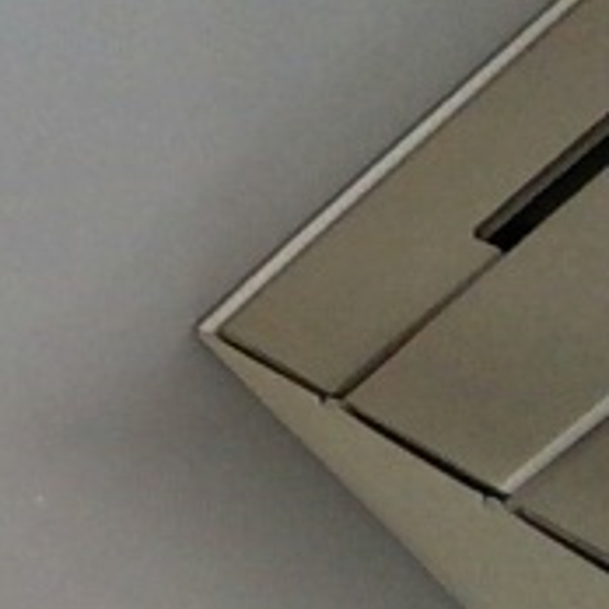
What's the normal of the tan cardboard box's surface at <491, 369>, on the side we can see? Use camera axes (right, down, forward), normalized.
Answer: [-0.53, -0.65, -0.55]
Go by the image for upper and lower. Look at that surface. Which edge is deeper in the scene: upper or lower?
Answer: the upper edge
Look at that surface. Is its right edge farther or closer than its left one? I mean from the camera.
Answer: closer
